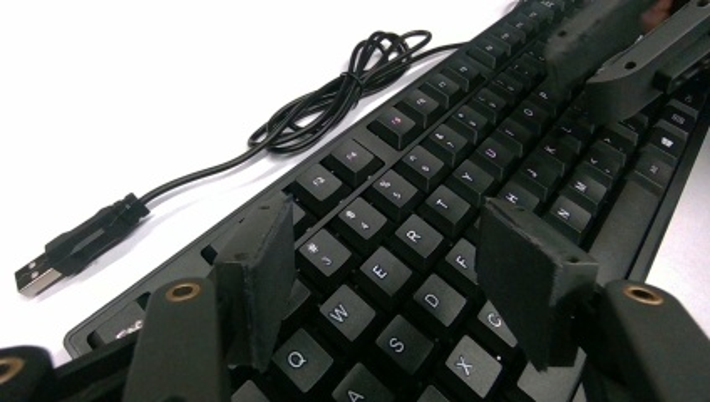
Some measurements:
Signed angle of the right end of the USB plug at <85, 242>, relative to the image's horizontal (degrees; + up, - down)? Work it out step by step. Ends: right <141, 202>; left <18, 289>
Result: 35
